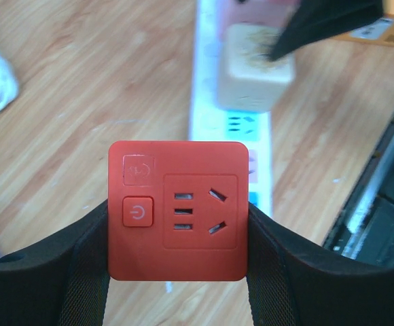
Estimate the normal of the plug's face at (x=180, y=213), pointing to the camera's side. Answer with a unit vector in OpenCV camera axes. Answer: [0.08, -0.04, -1.00]
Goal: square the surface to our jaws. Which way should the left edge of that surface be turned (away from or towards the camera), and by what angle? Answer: Turn it 2 degrees away from the camera
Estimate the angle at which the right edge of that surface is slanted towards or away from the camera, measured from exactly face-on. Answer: 2 degrees away
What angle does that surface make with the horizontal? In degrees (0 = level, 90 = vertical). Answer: 14 degrees
